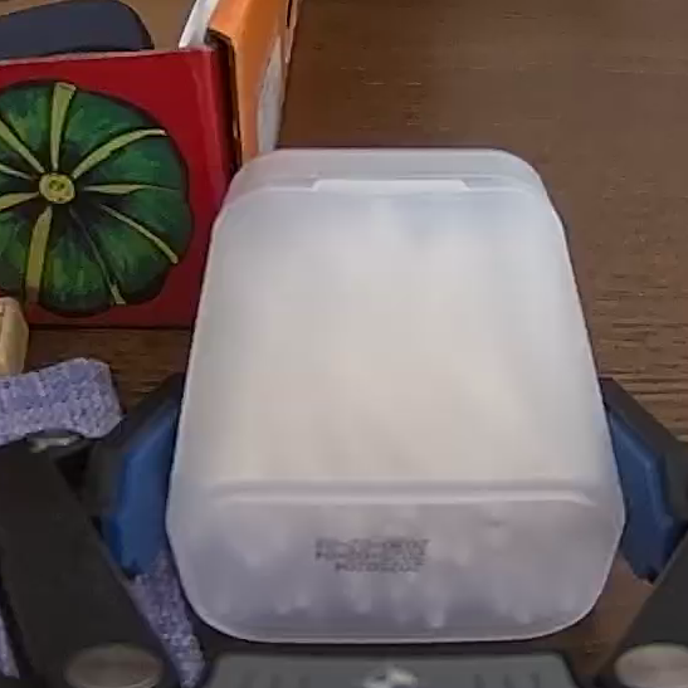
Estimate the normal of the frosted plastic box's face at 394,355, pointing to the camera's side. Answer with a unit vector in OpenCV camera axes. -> x=-0.02, y=-0.66, z=-0.75
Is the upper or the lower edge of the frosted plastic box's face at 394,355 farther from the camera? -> upper
